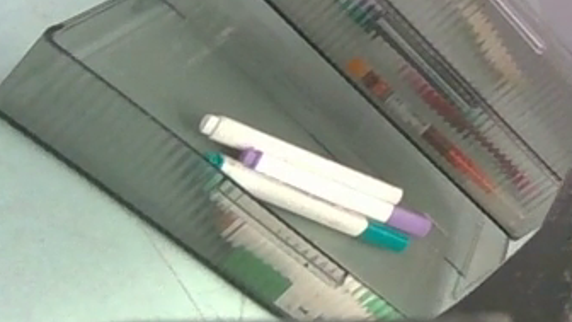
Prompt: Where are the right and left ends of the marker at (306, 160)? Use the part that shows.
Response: (401, 198) and (202, 119)

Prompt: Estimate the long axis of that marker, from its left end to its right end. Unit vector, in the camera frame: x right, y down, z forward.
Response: x=0.85, y=0.37, z=0.37

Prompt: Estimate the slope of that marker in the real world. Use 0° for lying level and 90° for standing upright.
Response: 2 degrees

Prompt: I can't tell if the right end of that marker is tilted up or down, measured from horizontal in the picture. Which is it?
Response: down

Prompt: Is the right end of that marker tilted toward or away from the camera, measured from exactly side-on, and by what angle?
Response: away by 23 degrees

